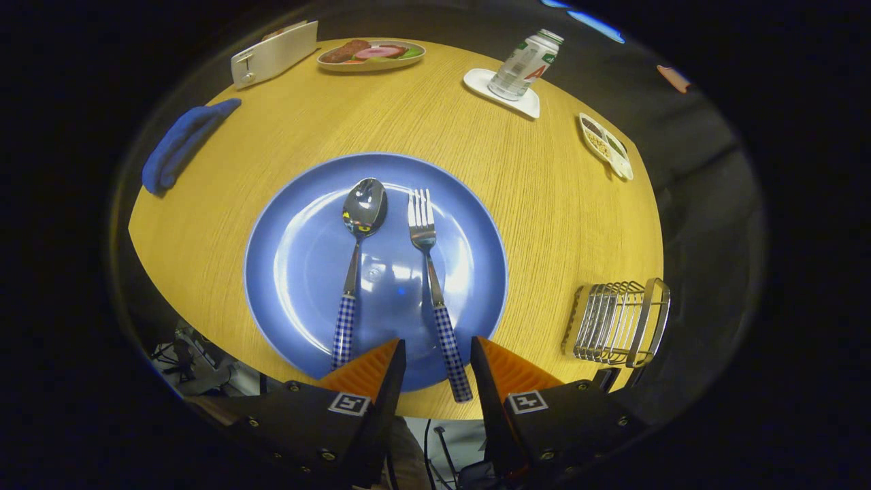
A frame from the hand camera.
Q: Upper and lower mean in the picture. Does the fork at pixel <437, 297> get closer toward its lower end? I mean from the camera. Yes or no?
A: yes
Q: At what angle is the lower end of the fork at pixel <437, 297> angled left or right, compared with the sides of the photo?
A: 13° right
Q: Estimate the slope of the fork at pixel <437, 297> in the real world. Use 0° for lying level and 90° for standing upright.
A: 14°
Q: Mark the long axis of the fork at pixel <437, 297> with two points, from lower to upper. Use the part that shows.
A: <463, 402> and <414, 190>
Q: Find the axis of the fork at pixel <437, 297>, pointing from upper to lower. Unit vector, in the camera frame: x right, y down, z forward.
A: [0.19, 0.89, -0.41]
